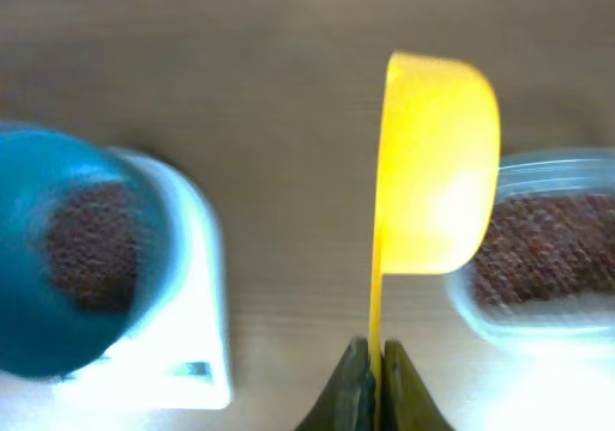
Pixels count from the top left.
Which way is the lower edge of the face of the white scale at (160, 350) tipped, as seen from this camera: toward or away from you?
away from me
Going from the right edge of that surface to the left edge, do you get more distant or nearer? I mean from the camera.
more distant
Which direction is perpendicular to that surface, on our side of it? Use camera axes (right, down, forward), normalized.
(-0.23, 0.18, -0.96)
